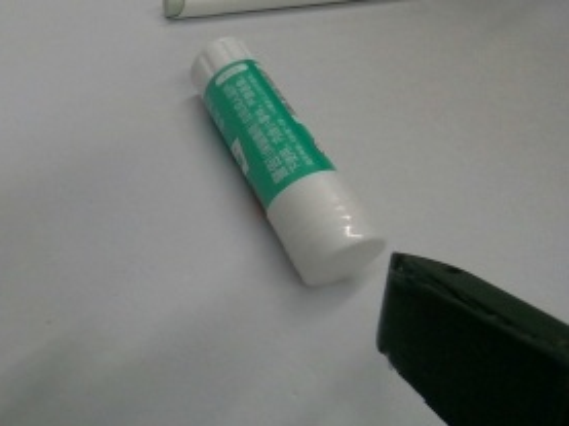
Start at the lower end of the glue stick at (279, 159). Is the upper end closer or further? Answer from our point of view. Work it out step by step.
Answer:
Ends: upper (210, 42); lower (347, 276)
Axis, lower to upper (right, down, forward): [-0.43, -0.80, 0.41]
Result: Further
